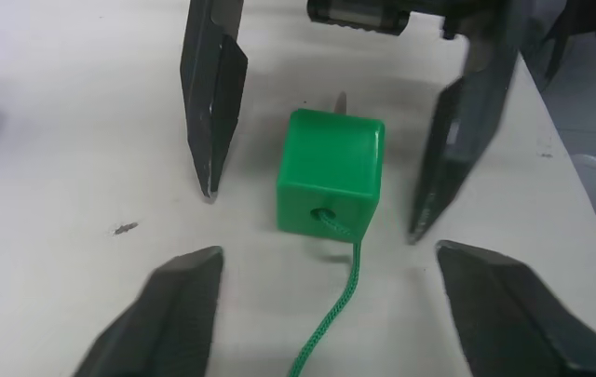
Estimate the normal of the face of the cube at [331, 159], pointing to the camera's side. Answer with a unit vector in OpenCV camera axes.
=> x=0.03, y=-0.54, z=-0.84
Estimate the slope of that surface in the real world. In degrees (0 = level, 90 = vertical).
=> 2 degrees
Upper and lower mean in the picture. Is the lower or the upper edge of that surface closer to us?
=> The lower edge
